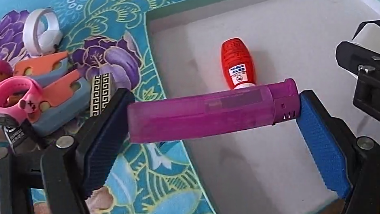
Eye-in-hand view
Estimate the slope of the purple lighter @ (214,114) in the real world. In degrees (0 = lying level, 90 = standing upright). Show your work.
Ends: left (127,126); right (300,96)
Axis, right to left (right, down, forward): [-0.99, 0.15, -0.03]
Up: [-0.09, -0.48, -0.87]
Result: 3°
